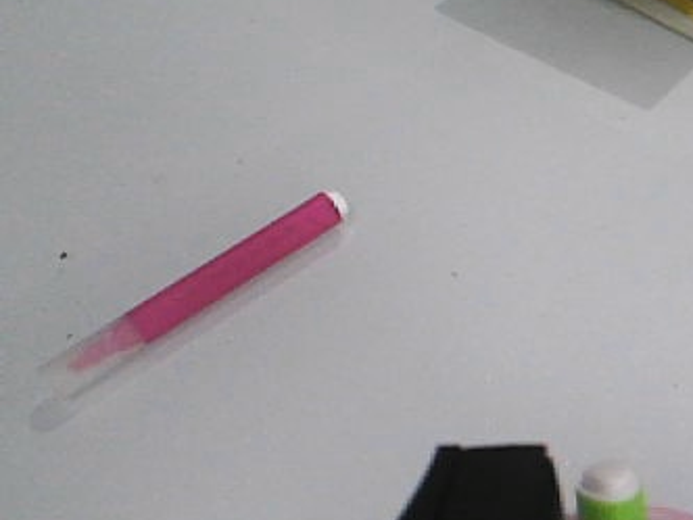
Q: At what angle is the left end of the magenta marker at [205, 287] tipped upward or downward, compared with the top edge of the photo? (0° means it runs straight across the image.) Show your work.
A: Ends: left [50, 385]; right [343, 199]
Result: 32° down.
